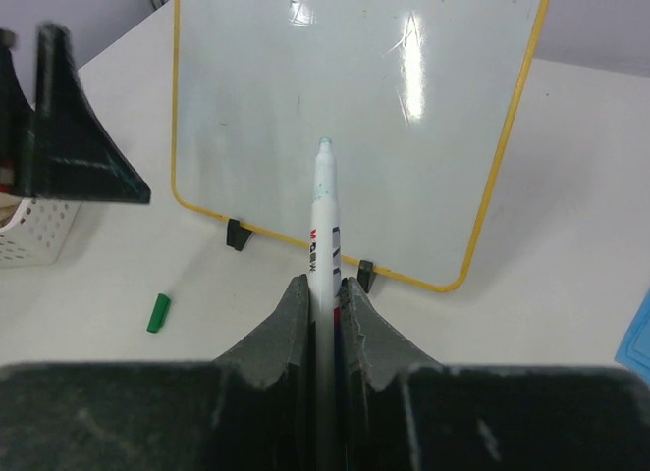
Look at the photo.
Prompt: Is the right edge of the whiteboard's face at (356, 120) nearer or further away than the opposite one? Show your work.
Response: Normal (right, down, forward): x=-0.42, y=0.28, z=-0.86
Result: Nearer.

